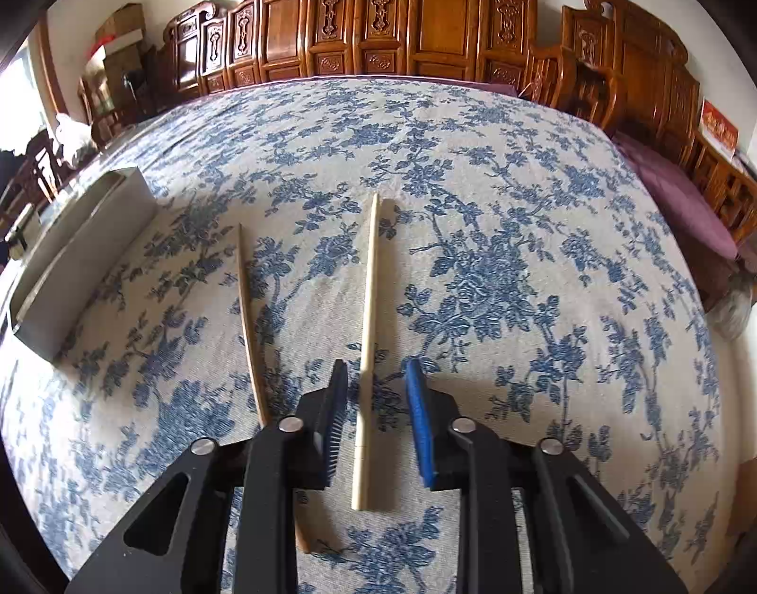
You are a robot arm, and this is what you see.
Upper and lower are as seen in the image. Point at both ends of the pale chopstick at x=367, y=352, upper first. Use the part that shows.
x=375, y=193 and x=359, y=510
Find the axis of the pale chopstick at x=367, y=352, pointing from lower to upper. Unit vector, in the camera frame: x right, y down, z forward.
(0.03, -0.82, 0.57)
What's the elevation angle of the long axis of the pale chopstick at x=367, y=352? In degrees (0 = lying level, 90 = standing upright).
0 degrees
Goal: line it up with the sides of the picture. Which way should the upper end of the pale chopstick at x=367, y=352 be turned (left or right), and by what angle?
turn it left by 3 degrees
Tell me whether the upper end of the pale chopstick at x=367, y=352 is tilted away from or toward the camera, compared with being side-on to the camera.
away
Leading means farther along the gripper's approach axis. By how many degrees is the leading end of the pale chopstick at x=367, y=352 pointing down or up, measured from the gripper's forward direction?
up by 41 degrees
